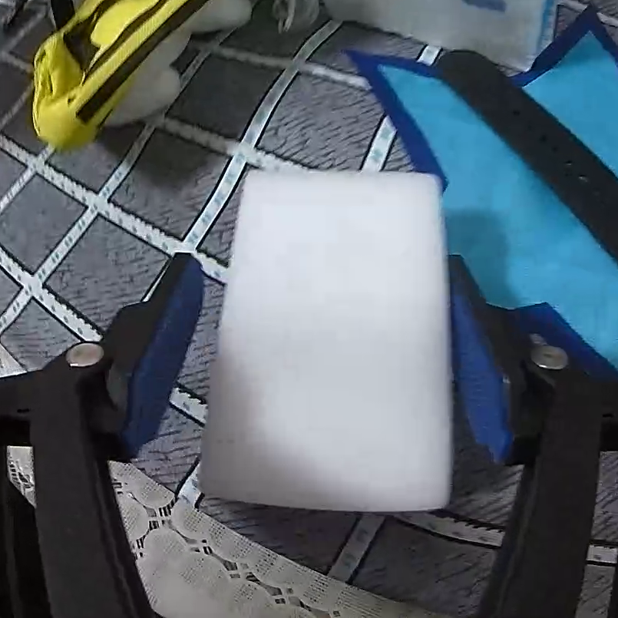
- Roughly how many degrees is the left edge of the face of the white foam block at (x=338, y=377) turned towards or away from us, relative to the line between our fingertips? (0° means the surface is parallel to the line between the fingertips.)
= Away from us by 5 degrees.
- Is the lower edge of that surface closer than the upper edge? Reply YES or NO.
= YES
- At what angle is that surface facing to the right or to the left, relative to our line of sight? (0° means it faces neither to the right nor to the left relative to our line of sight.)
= To the left by 3 degrees.
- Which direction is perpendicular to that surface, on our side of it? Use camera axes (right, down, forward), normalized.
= x=-0.10, y=-0.36, z=-0.93
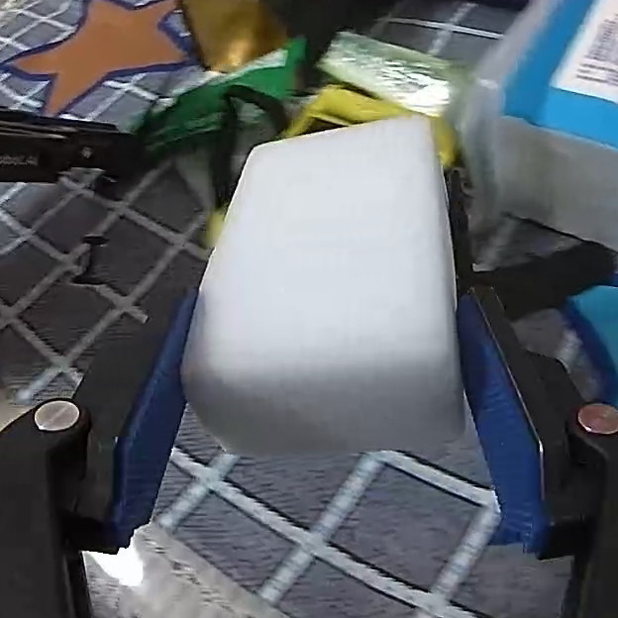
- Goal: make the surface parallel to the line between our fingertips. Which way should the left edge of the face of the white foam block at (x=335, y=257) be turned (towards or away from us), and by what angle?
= Turn it towards us by 13 degrees.
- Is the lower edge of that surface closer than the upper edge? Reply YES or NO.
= YES
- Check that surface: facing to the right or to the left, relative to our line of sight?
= To the left.
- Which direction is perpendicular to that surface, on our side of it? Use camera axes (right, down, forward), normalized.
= x=-0.24, y=-0.64, z=-0.73
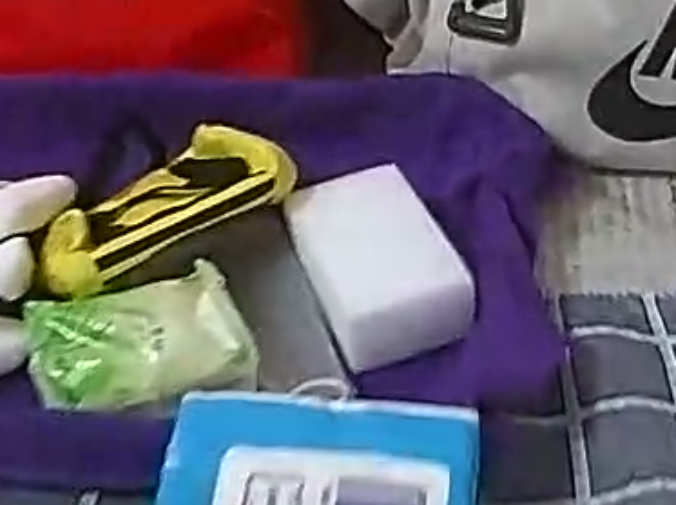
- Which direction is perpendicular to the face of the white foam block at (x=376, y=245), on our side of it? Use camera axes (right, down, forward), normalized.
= x=-0.16, y=-0.73, z=-0.66
